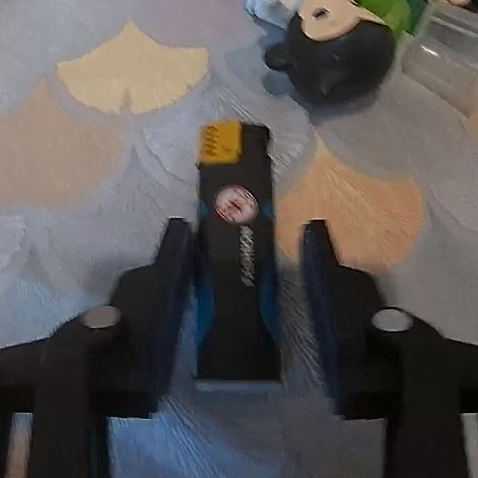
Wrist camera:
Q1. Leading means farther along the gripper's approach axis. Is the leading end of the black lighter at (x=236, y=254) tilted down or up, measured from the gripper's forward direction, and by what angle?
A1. up by 37 degrees

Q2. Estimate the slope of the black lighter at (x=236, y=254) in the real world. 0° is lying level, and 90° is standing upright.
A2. 1 degree

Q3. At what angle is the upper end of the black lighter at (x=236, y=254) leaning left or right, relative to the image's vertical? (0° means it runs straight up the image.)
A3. right by 1 degree

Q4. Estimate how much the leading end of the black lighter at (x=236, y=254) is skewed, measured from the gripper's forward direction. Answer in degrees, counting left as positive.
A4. -1

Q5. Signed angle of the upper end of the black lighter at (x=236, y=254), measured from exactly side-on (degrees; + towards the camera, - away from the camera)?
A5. -23

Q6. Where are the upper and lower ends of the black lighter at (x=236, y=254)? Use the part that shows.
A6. (x=239, y=120) and (x=233, y=387)

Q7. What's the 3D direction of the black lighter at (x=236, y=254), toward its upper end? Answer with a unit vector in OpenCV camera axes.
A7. (0.02, -0.92, 0.39)

